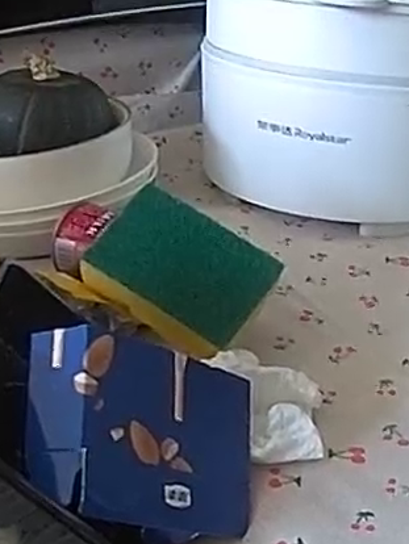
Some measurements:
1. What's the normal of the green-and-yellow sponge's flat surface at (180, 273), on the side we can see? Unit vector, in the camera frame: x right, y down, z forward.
(0.10, -0.47, -0.88)
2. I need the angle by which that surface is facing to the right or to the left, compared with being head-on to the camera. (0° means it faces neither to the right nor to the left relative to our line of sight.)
4 degrees to the right
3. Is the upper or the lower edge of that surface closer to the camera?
the lower edge
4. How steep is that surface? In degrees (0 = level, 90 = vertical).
34 degrees
